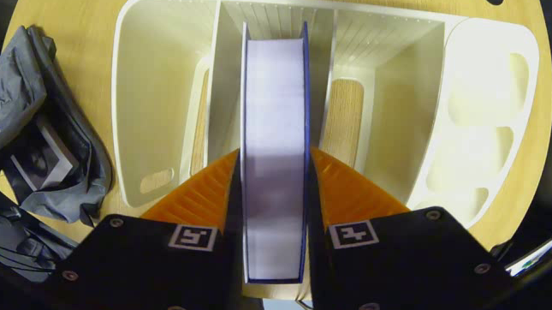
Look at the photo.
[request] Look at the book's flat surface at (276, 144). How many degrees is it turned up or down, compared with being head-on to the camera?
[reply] Down by 1°.
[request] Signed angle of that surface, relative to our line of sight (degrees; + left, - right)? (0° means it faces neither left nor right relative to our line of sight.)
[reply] -1
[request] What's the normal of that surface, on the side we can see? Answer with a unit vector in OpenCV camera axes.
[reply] (0.01, 0.06, -1.00)
